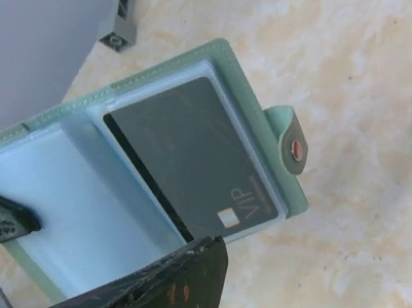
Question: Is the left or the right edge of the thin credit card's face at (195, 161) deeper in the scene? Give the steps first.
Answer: Normal (right, down, forward): (-0.13, 0.41, -0.91)
Result: left

